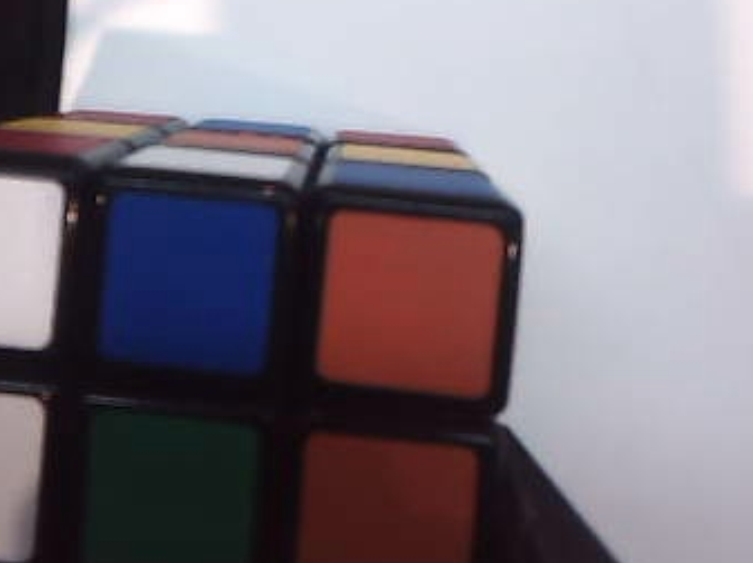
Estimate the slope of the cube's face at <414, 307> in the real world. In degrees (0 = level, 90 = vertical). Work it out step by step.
Normal (right, down, forward): (0.01, 0.23, -0.97)
Up: (0.03, 0.24, -0.97)
Result: 2°
